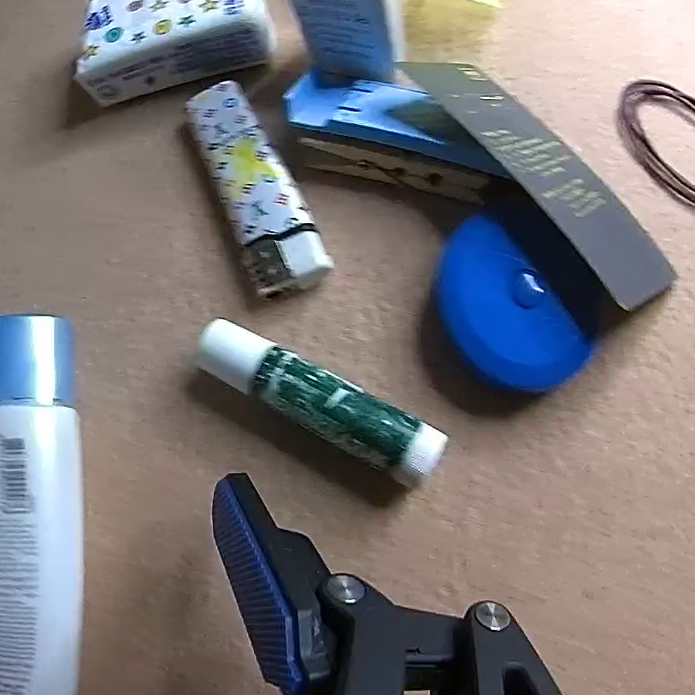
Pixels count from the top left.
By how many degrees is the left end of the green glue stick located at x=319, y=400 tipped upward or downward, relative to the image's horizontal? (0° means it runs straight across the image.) upward by 29 degrees
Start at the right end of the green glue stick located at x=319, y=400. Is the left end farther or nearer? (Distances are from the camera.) farther
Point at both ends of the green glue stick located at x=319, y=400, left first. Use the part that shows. x=200, y=337 and x=436, y=465
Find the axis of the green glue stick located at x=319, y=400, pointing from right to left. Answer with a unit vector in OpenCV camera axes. [-0.89, -0.42, 0.20]
